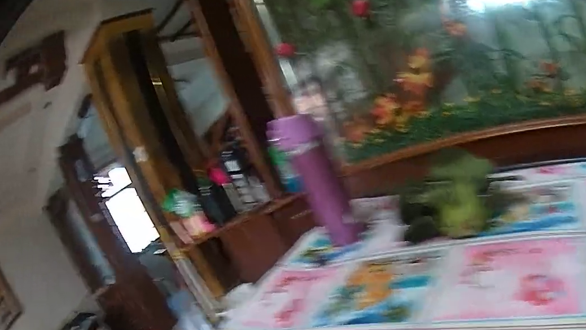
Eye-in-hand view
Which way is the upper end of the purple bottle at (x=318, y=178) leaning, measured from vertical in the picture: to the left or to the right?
to the left
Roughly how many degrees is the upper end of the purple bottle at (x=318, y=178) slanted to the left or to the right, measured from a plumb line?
0°
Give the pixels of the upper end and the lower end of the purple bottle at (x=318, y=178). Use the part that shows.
(x=288, y=111) and (x=349, y=245)
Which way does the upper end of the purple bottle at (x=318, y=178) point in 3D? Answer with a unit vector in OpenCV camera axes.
[-0.44, -0.90, -0.04]
